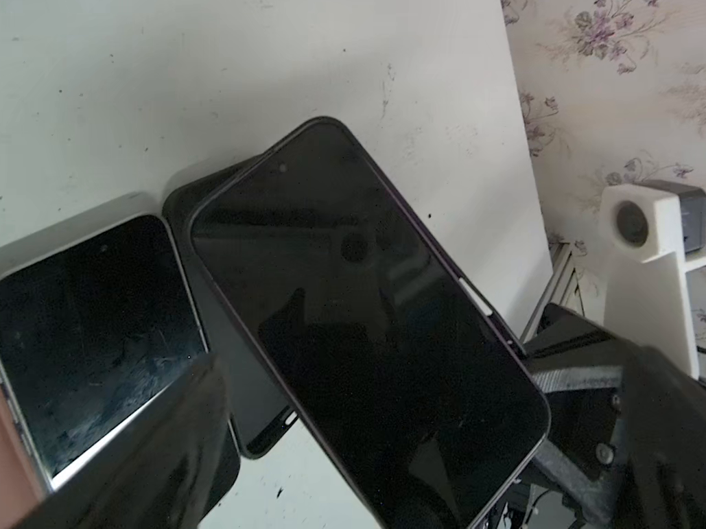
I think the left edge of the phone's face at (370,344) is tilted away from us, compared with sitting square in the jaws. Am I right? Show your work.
Normal (right, down, forward): [0.03, 0.06, -1.00]
Line between the fingertips: [0.99, 0.02, -0.15]
Result: No
